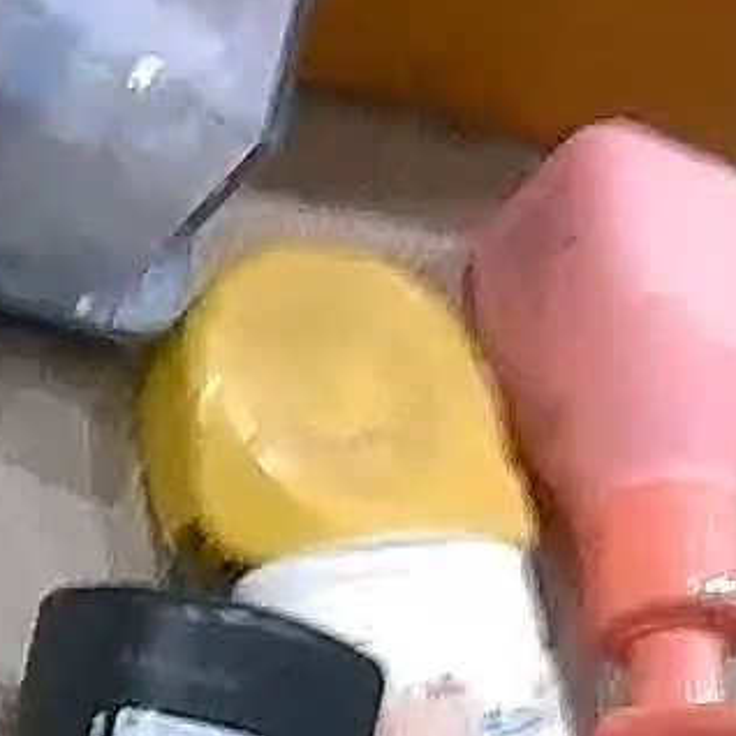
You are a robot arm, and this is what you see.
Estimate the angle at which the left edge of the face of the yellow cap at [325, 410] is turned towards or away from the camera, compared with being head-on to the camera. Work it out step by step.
Normal (right, down, forward): x=0.47, y=-0.47, z=-0.75
Result: 30° towards
